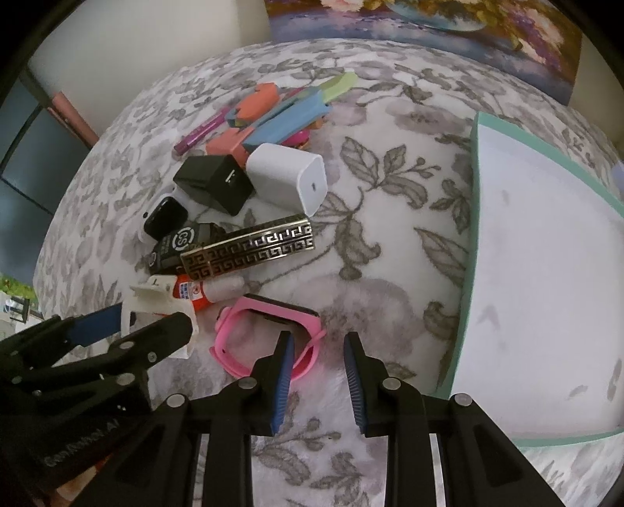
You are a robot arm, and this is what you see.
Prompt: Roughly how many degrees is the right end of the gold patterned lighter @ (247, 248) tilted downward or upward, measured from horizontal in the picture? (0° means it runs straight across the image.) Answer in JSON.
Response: {"direction": "up", "degrees": 19}

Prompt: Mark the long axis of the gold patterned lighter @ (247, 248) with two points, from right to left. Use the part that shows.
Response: (311, 227) and (184, 271)

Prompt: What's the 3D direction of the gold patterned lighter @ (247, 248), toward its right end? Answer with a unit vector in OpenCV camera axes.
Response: (0.94, -0.30, 0.14)

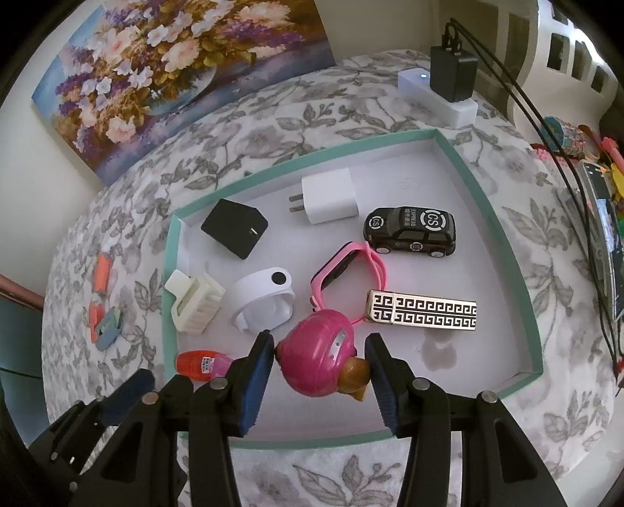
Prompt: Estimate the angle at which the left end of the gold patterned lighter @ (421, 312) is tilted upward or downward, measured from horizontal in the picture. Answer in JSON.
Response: {"direction": "up", "degrees": 6}

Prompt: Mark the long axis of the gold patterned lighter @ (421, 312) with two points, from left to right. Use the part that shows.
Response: (365, 305) and (477, 317)

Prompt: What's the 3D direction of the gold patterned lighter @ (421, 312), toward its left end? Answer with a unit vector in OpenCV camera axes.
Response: (-0.99, -0.13, 0.11)

